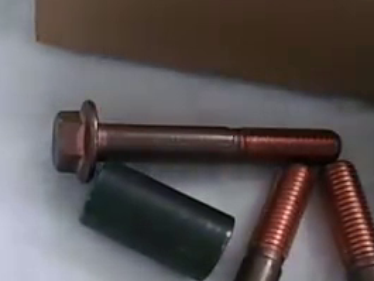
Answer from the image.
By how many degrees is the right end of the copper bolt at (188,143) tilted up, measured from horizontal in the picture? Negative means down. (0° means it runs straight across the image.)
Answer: -2
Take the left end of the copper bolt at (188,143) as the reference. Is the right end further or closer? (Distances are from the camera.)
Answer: Further
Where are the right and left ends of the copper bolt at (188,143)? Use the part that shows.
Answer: (339,148) and (52,140)
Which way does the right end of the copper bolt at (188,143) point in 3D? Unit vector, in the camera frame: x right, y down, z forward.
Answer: [0.93, 0.05, 0.37]
